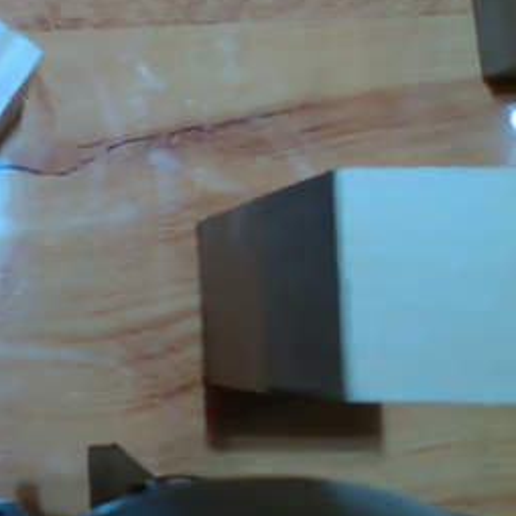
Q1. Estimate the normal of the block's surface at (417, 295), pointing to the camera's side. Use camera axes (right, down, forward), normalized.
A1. (0.32, -0.09, -0.94)

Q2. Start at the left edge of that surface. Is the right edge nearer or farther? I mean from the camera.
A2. farther

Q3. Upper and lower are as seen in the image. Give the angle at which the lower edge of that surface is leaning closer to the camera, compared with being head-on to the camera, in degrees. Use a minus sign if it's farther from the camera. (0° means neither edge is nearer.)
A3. 3

